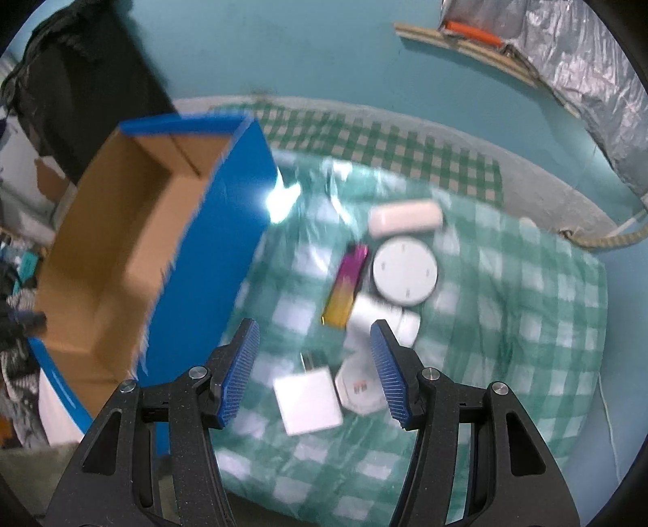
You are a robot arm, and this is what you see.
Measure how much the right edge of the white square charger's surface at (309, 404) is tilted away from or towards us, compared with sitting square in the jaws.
towards by 5 degrees
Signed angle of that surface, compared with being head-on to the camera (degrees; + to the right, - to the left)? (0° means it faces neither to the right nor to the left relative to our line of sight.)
-6
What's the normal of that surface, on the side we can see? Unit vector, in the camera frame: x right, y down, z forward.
[-0.05, -0.33, -0.94]
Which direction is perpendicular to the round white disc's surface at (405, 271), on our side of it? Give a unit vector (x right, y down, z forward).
[-0.09, -0.32, -0.94]
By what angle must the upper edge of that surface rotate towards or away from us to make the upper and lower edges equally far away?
turn it towards us by 17 degrees
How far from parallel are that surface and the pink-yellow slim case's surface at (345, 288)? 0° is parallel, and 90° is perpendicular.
1 degree
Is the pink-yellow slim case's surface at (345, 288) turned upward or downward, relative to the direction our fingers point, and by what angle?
up by 34 degrees
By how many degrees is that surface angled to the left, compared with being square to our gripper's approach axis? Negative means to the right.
10
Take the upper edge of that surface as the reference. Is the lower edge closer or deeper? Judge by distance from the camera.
closer
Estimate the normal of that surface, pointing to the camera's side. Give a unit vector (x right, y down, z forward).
[-0.10, -0.33, -0.94]
